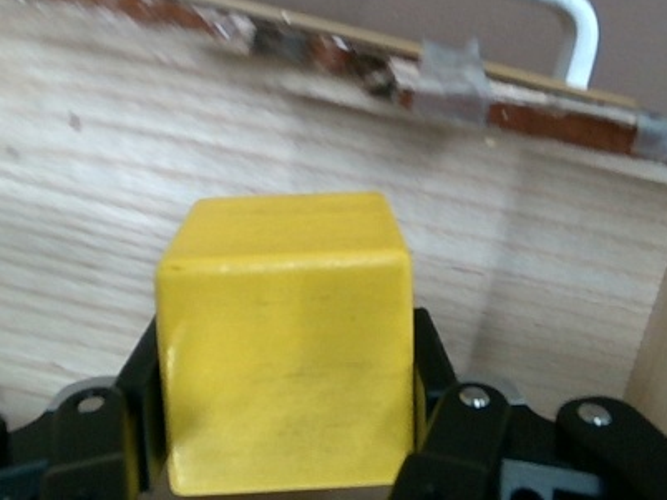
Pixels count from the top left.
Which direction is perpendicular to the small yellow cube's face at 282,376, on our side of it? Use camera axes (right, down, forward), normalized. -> (0.05, 0.29, -0.96)
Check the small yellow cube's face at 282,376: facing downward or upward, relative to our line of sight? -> Downward
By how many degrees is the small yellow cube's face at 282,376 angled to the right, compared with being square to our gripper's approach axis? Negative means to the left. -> 3
